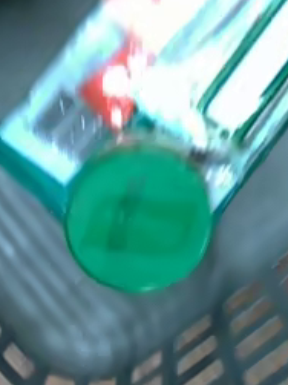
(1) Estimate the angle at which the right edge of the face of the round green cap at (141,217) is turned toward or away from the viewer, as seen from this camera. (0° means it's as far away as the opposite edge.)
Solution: Toward the viewer by 3 degrees.
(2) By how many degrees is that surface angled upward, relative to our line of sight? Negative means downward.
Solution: -17
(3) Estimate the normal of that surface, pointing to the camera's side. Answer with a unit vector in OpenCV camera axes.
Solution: (-0.05, 0.25, -0.97)
